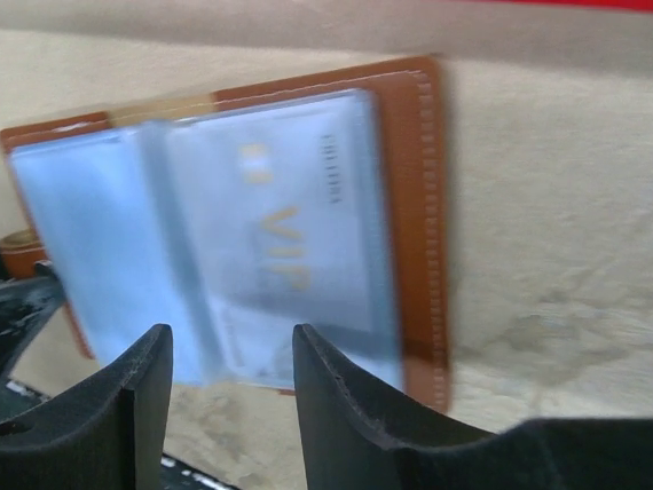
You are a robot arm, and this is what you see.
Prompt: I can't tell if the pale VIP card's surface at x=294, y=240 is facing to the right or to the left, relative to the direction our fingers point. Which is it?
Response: Left

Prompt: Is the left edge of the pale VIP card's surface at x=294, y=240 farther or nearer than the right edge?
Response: Farther

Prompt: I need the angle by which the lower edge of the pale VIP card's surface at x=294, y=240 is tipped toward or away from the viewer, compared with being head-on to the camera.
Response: 26° away

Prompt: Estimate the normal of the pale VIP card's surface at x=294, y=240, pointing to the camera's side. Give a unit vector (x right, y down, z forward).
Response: [-0.27, 0.42, -0.87]

